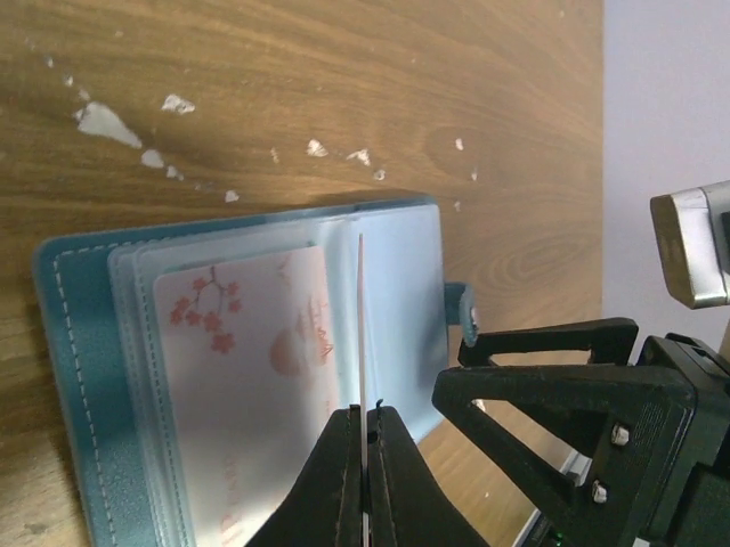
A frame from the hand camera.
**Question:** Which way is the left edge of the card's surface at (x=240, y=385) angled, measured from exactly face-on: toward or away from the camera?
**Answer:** Toward

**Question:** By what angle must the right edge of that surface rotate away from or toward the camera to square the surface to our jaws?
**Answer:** Turn it toward the camera by 50°

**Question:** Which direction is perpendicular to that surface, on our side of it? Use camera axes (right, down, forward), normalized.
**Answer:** x=0.77, y=0.03, z=-0.64

